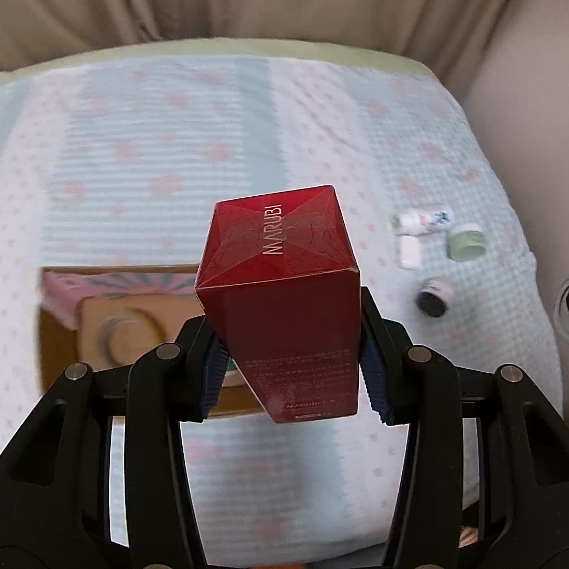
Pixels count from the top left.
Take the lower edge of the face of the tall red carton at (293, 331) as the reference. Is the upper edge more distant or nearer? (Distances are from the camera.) Nearer.
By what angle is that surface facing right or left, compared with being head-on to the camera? Right by 3°.
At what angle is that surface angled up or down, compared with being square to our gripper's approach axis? Down by 13°.
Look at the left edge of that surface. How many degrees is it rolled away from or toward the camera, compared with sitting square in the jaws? Toward by 2°.
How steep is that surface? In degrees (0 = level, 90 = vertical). 57°.
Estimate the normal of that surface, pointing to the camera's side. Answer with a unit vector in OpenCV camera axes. [0.01, 0.65, -0.76]
